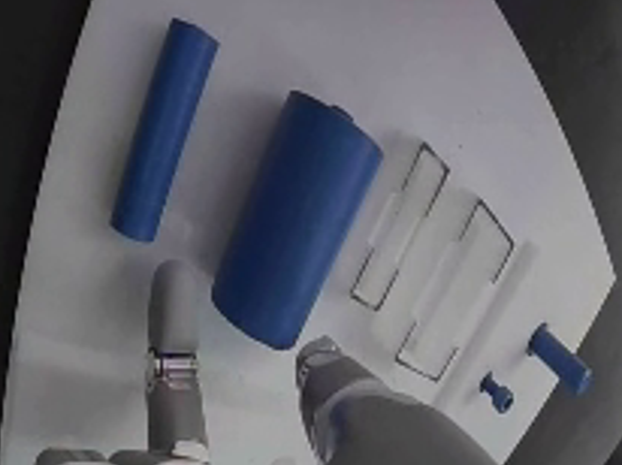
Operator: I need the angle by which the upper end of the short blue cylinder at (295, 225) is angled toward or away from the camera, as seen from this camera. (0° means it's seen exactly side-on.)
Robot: 4° toward the camera
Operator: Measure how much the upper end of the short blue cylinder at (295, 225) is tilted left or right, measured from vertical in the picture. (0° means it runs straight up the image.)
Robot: 24° right
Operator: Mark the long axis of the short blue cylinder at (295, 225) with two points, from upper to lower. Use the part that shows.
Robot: (345, 114) and (247, 334)
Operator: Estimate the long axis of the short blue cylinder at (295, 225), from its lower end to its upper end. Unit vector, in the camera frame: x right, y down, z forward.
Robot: (0.49, -0.87, -0.06)
